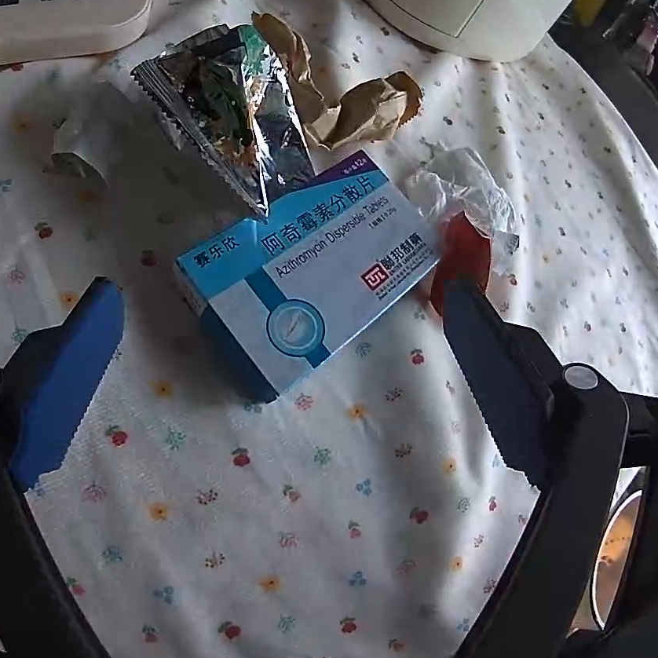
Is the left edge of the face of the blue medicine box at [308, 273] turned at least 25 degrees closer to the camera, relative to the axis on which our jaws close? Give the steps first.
Normal (right, down, forward): [0.34, -0.24, -0.91]
Line between the fingertips: [0.99, -0.02, 0.12]
Result: No

